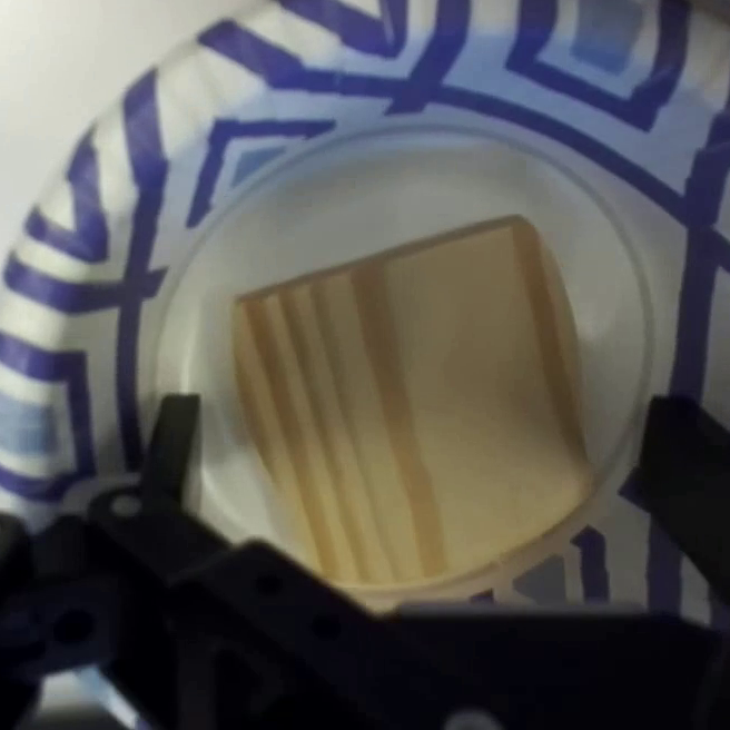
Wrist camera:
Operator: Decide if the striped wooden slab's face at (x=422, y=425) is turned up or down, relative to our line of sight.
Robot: Down
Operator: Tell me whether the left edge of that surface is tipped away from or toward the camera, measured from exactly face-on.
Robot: Toward
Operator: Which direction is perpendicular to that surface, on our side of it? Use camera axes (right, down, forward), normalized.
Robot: x=0.14, y=0.24, z=-0.96
